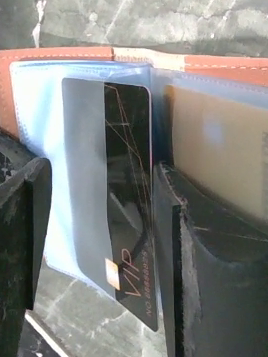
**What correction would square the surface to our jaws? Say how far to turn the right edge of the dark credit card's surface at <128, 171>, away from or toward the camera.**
Turn it away from the camera by 50 deg.

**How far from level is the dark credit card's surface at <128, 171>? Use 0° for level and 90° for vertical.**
8 deg.

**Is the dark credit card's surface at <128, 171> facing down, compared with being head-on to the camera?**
Yes.

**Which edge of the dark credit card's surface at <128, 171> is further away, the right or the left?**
The left edge.

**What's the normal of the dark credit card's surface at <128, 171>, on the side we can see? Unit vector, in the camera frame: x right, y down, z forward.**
(-0.74, 0.22, -0.63)

